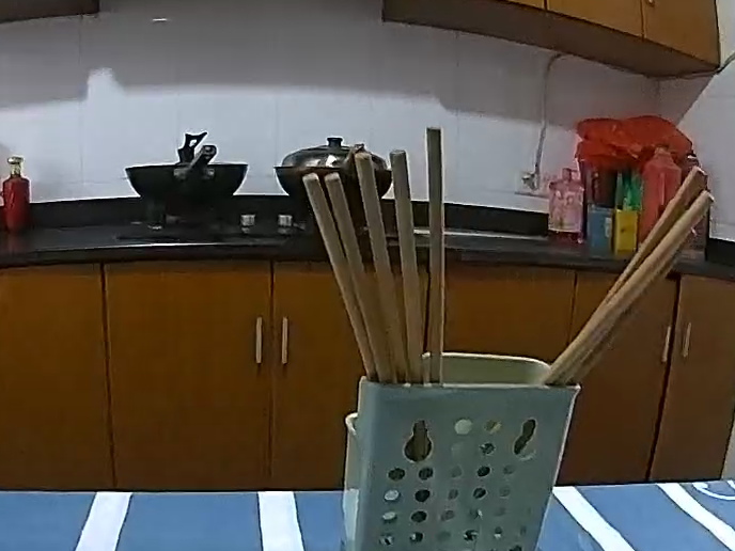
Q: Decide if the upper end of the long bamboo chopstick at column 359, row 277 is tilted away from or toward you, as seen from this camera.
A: Toward me.
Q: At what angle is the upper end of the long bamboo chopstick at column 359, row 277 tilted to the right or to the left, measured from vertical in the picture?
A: To the left by 16 deg.
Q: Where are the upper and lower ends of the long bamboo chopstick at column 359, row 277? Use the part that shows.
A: column 328, row 173 and column 387, row 382
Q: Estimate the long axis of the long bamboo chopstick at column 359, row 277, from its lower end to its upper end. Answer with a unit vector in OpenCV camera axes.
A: x=-0.22, y=-0.85, z=-0.48
